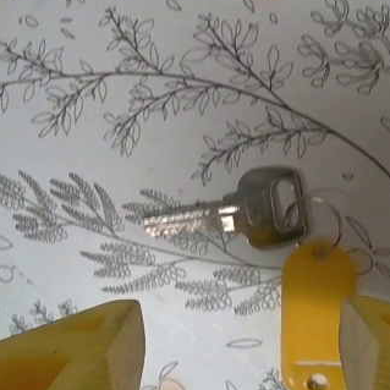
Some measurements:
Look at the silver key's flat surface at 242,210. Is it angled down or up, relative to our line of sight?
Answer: down
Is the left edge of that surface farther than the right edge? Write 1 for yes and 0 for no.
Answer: 1
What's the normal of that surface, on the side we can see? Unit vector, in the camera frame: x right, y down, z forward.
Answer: [-0.27, 0.11, -0.96]
